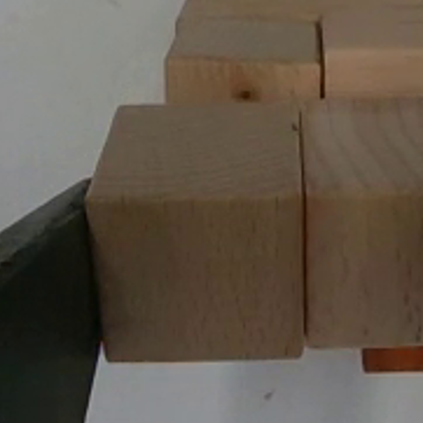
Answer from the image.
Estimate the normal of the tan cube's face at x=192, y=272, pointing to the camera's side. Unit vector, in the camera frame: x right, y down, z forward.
[-0.06, 0.51, -0.86]
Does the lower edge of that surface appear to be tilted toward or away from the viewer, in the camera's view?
Away from the viewer.
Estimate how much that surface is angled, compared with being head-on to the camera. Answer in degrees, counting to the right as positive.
-5
